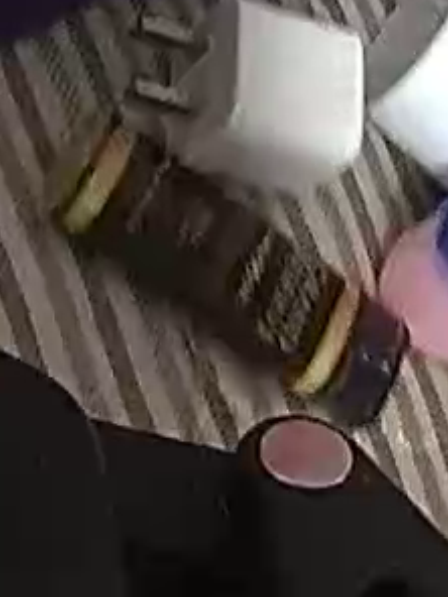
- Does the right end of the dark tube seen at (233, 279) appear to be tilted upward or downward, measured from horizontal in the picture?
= Downward.
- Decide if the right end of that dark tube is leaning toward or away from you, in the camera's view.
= Away from me.
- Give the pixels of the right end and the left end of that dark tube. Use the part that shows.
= (390, 394) and (73, 163)
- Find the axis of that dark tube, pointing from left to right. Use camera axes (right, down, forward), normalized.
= (0.75, 0.55, 0.37)
